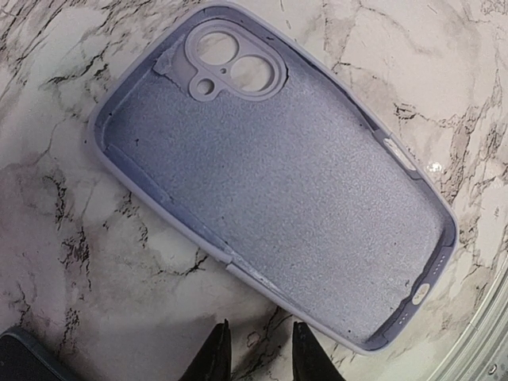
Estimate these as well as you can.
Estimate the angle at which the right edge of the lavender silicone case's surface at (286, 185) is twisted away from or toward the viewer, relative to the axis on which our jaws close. 9° away from the viewer
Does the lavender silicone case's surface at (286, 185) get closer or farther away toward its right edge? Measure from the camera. farther away
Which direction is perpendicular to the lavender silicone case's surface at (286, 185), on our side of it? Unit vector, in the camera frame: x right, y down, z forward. x=0.13, y=-0.02, z=-0.99
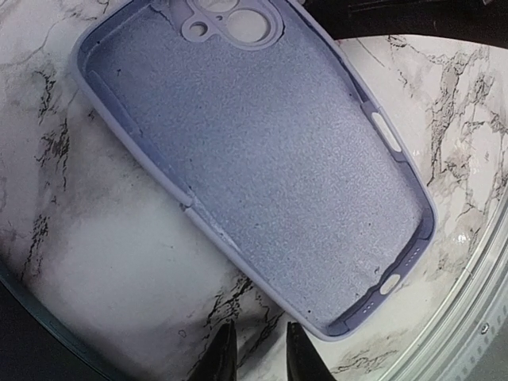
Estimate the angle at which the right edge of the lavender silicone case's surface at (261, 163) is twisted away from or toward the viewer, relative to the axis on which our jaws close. 14° away from the viewer
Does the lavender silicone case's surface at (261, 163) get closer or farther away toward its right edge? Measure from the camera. farther away
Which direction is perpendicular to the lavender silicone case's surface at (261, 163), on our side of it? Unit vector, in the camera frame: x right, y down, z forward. x=0.21, y=0.07, z=-0.97
